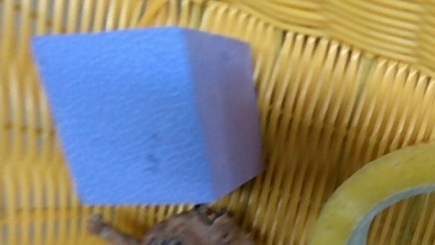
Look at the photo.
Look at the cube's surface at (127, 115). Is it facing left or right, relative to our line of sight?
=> left
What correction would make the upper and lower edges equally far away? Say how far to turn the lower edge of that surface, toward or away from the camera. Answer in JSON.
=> {"turn": "toward", "degrees": 4}
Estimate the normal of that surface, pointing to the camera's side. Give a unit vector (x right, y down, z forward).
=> [-0.37, 0.05, -0.93]
